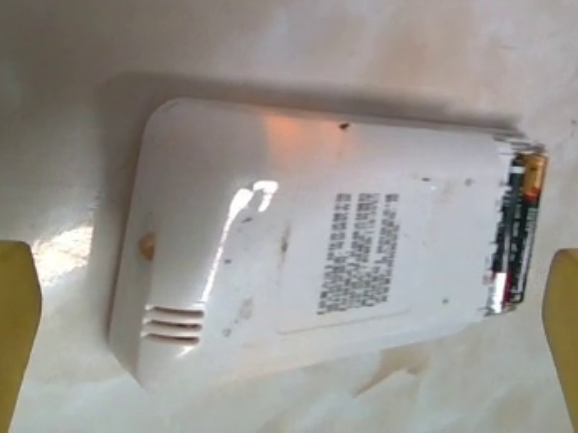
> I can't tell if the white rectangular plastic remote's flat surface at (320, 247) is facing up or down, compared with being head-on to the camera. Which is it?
Down
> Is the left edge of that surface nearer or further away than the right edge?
Nearer
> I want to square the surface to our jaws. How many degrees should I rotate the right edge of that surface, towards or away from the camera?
Turn it 37° towards the camera
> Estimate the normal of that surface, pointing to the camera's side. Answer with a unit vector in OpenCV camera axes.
[0.60, 0.28, -0.75]
